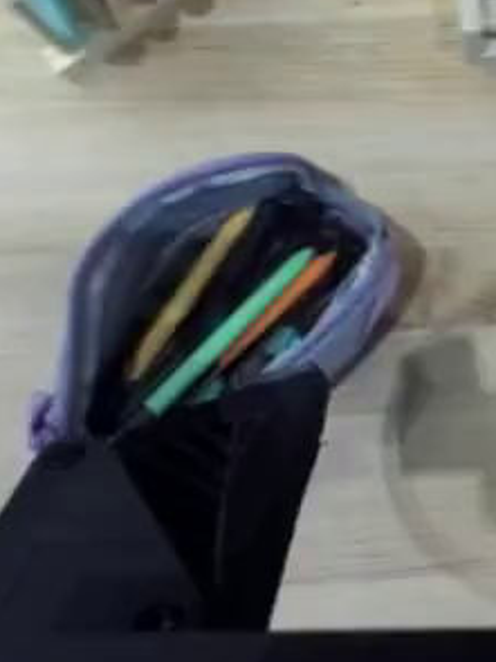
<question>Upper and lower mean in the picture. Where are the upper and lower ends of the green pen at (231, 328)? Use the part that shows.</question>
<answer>(309, 249) and (148, 413)</answer>
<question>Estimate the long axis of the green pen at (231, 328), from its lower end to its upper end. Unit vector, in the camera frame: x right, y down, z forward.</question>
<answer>(0.67, -0.72, 0.17)</answer>
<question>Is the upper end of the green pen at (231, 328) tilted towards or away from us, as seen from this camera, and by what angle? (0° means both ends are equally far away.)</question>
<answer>9 degrees away.</answer>
